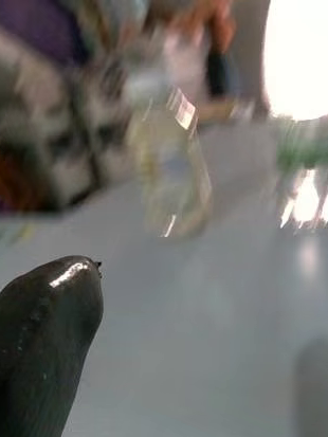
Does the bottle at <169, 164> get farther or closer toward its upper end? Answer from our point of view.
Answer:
closer
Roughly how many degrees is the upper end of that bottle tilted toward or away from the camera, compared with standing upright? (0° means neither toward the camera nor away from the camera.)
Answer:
away by 3 degrees
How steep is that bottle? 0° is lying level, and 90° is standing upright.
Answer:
86 degrees
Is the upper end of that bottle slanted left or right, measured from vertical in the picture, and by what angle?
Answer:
left by 10 degrees
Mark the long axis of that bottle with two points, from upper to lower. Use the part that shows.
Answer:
<155, 87> and <182, 236>
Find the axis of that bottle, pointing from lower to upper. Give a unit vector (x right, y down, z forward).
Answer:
(-0.18, -0.94, -0.30)
